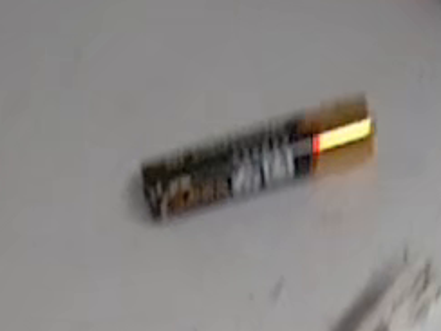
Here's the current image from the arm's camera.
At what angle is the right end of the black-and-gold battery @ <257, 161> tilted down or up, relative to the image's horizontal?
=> 17 degrees up
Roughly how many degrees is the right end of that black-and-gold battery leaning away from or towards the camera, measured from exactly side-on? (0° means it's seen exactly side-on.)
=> 3 degrees away from the camera
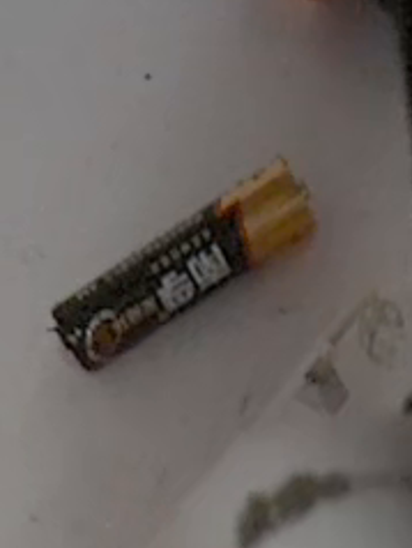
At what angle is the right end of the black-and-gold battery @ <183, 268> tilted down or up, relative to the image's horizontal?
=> 33 degrees up
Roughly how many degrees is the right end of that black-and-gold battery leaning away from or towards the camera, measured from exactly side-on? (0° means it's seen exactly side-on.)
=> 2 degrees towards the camera
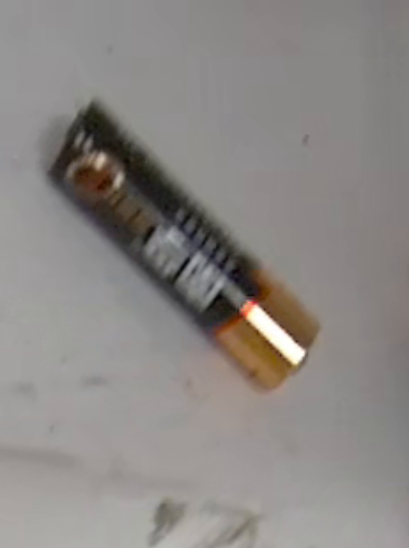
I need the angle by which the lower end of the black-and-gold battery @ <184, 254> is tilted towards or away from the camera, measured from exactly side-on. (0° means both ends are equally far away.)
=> 5 degrees away from the camera
